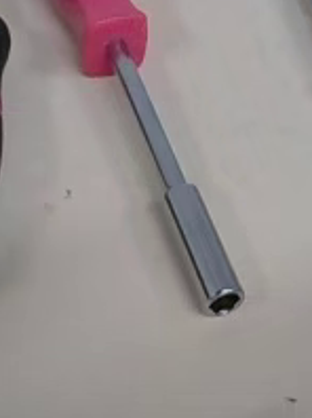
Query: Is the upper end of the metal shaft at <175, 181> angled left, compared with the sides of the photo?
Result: yes
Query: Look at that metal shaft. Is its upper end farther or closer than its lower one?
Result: farther
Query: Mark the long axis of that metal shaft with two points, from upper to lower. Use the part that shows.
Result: <115, 44> and <232, 311>
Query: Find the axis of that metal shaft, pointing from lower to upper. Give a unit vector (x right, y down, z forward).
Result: [-0.32, -0.74, 0.59]
